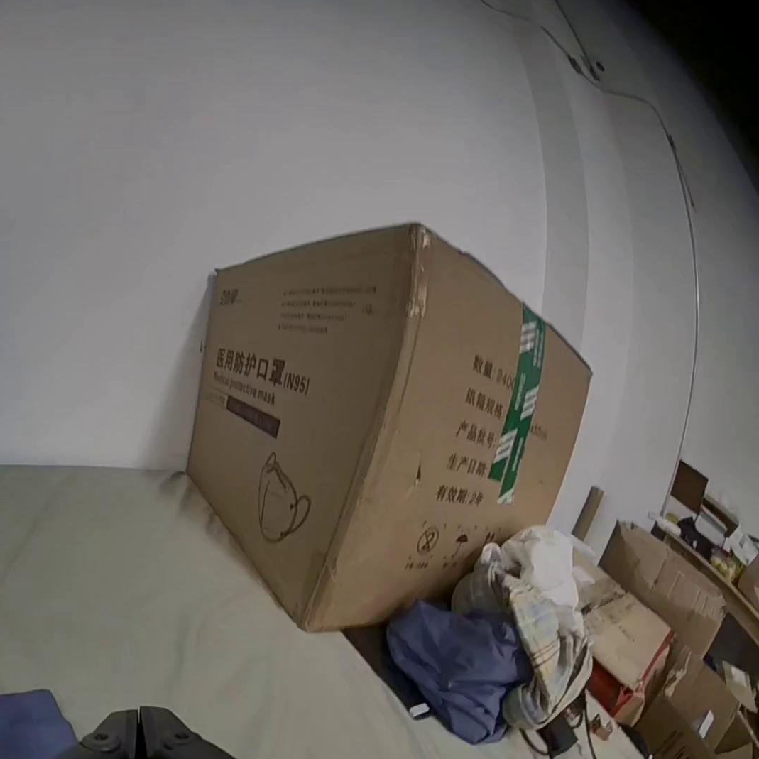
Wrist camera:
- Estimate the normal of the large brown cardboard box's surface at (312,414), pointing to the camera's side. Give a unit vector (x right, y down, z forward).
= [-0.71, -0.20, -0.68]
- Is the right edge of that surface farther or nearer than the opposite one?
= Nearer
